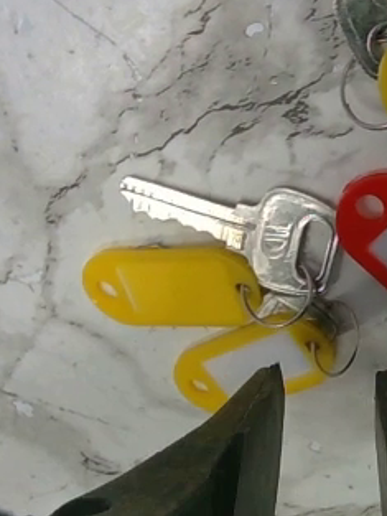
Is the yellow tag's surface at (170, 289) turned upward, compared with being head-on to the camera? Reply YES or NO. NO
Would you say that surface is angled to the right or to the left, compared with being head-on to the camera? Left
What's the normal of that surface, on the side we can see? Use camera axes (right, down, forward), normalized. [-0.43, 0.45, -0.78]
